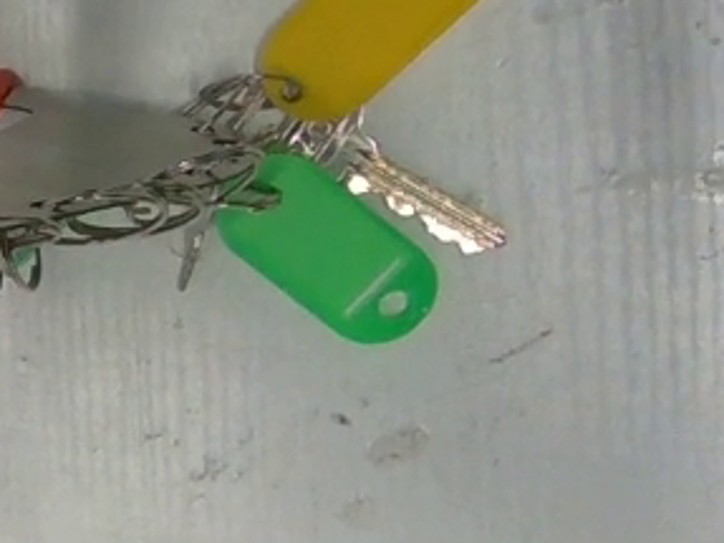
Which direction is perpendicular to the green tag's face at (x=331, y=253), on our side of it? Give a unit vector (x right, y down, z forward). (0.14, 0.24, -0.96)
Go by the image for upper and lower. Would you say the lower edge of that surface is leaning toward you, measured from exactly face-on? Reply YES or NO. NO
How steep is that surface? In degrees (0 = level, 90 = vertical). 6°
